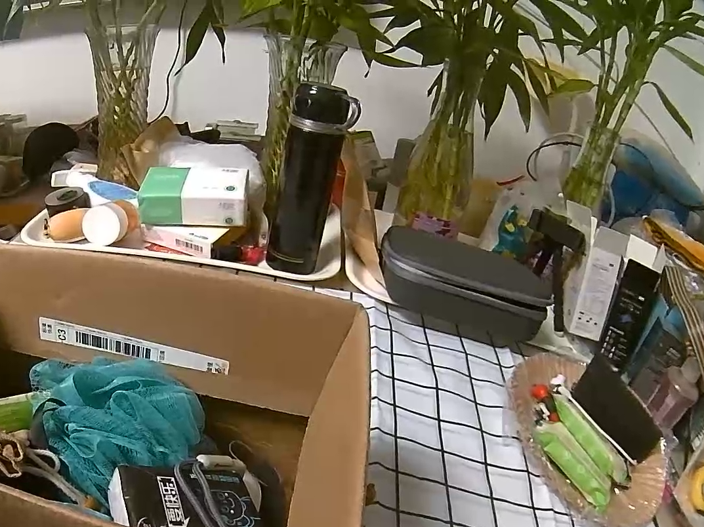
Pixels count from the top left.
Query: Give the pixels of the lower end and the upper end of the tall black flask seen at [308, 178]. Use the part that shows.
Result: [288, 272] and [327, 85]
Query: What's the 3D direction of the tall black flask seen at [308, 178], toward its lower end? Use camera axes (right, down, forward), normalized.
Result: (-0.27, 0.85, 0.45)
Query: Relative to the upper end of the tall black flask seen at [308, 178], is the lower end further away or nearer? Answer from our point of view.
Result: further away
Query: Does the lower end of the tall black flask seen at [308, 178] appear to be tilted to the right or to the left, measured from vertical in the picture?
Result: left
